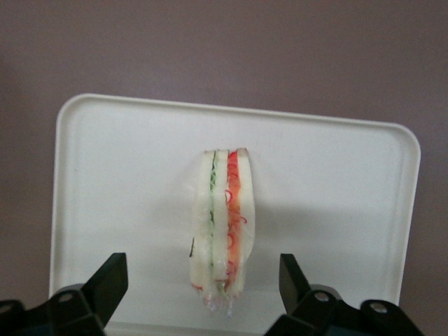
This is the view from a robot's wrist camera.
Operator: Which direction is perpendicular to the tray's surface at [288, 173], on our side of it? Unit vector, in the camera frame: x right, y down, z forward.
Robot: [0.01, 0.06, -1.00]
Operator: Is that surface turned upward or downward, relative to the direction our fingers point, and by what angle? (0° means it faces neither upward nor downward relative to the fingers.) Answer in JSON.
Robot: {"direction": "up", "degrees": 5}
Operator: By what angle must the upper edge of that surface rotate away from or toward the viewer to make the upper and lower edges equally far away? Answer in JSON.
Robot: {"turn": "away", "degrees": 5}
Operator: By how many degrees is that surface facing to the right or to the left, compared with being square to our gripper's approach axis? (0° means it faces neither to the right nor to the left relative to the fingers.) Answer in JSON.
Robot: {"direction": "right", "degrees": 1}
